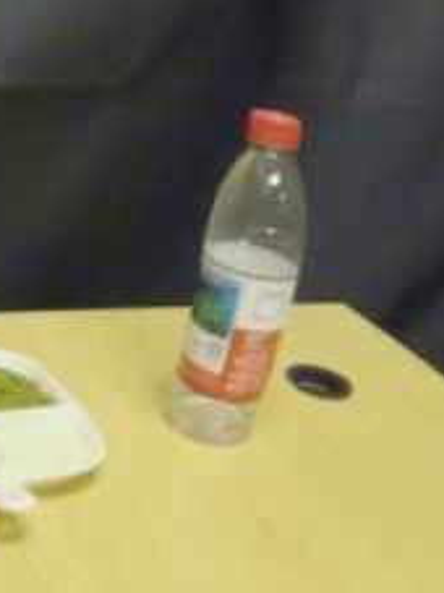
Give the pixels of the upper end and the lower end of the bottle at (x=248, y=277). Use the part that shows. (x=272, y=109) and (x=205, y=443)
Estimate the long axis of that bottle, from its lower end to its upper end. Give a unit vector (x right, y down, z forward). (0.21, -0.95, -0.22)
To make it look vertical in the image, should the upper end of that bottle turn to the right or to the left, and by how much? turn it 11° to the left
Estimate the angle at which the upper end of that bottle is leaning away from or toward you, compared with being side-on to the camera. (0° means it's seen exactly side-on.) 12° toward me
